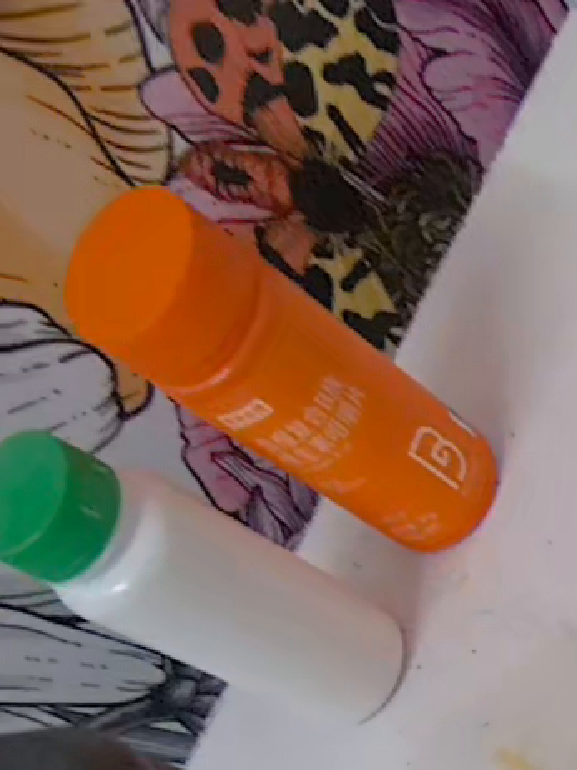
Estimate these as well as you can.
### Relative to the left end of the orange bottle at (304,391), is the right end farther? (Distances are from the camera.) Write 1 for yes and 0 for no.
1

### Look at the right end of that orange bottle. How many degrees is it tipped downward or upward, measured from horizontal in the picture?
35° down.

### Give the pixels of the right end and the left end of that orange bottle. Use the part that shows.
(482,518) and (82,234)

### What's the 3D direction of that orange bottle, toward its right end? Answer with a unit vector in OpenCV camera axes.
x=0.72, y=0.49, z=0.48

